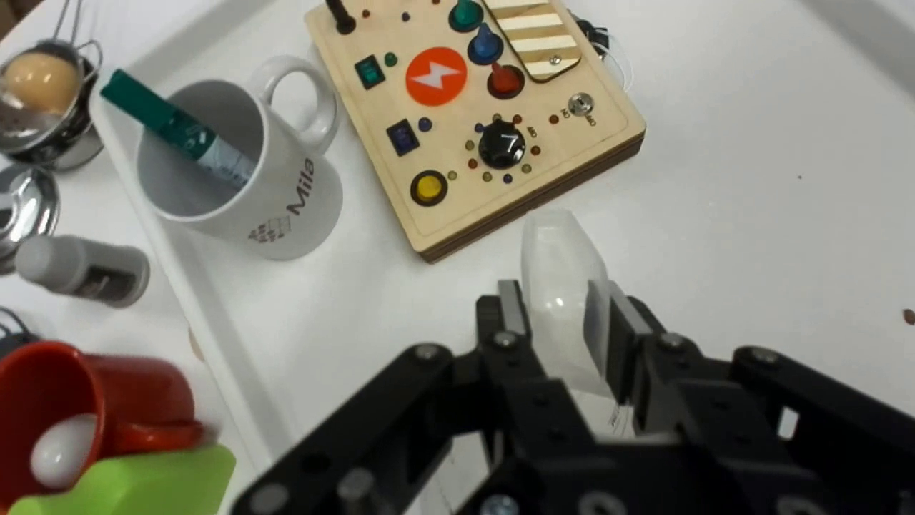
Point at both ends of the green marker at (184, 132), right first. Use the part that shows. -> (250, 178) and (108, 80)
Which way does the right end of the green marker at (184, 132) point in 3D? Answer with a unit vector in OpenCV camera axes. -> [0.65, 0.52, 0.56]
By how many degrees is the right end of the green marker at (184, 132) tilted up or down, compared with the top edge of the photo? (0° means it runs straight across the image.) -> 35° down
